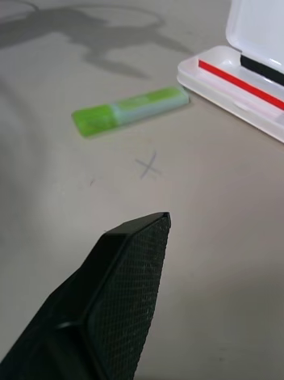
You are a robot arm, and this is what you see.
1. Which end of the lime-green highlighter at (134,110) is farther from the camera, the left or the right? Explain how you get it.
Ends: right (187,93); left (76,127)
Axis, left to right (right, down, forward): (0.89, -0.41, 0.20)
Result: the right end
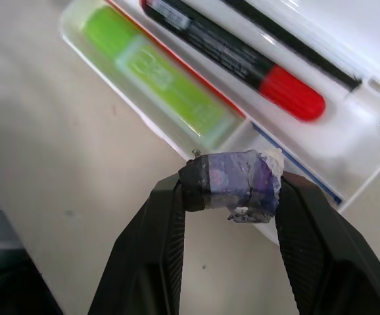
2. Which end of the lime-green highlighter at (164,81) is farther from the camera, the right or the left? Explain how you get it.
Ends: right (225,137); left (91,14)
Axis, left to right (right, down, forward): (0.68, 0.68, -0.27)
Result: the left end
